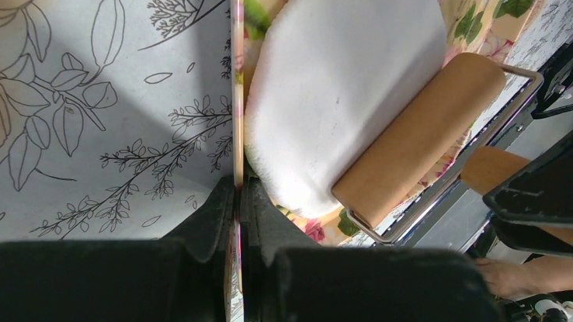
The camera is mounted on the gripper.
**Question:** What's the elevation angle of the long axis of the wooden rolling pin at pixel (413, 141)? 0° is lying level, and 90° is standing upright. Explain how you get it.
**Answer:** Ends: lower (352, 212); upper (486, 57)
Axis, upper to lower (right, down, forward): [-0.66, 0.75, -0.04]
Up: [0.63, 0.54, -0.56]
Result: 1 degree

